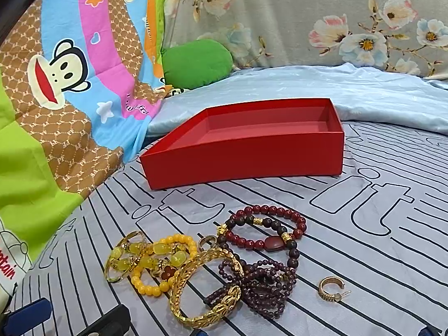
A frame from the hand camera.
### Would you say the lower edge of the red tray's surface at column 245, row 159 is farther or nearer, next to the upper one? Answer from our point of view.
farther

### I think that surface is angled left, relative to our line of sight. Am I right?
yes

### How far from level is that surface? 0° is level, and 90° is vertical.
89 deg

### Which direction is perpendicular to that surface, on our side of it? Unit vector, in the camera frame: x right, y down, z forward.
[-0.26, 0.46, -0.85]

